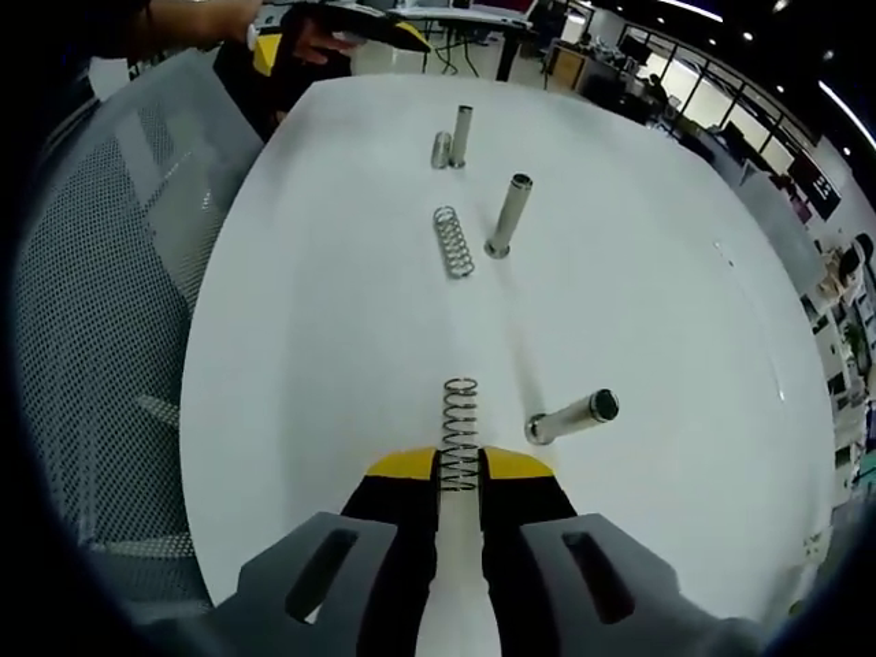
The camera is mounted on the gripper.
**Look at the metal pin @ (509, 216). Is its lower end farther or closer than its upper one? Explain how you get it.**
Ends: lower (493, 258); upper (525, 174)
Axis, upper to lower (right, down, forward): x=-0.10, y=0.46, z=0.88
Result: Farther

